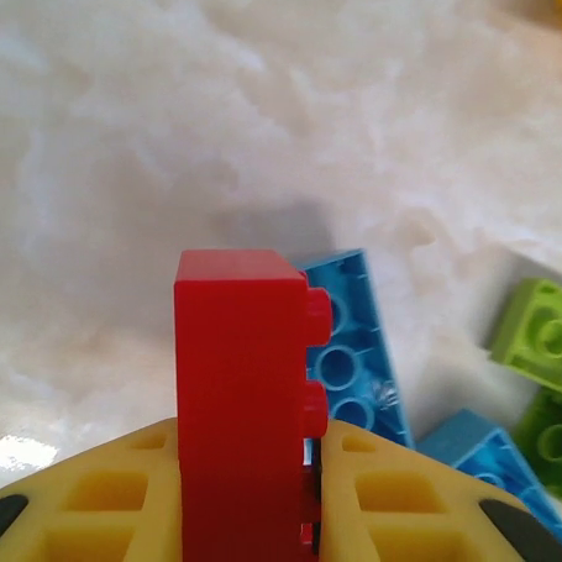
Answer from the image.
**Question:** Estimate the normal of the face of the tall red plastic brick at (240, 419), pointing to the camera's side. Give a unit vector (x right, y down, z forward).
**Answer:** [0.14, 0.21, -0.97]

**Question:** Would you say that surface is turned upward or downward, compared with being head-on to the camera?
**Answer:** down

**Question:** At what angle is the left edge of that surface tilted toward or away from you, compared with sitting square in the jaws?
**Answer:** toward by 5°

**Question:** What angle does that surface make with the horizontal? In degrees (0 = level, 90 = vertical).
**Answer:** 9°

